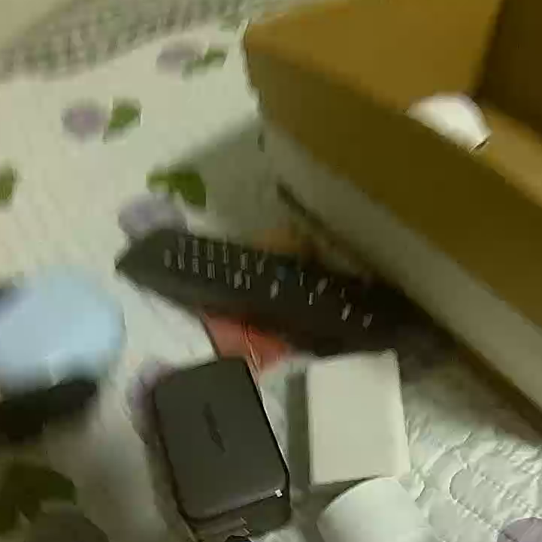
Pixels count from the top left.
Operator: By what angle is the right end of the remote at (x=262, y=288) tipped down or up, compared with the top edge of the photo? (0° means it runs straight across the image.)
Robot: 17 degrees down
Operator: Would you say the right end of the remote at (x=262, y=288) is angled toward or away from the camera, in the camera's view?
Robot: toward
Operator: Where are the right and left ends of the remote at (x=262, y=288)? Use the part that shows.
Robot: (x=404, y=334) and (x=120, y=249)
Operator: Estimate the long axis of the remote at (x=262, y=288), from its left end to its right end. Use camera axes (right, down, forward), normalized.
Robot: (0.86, 0.26, -0.44)
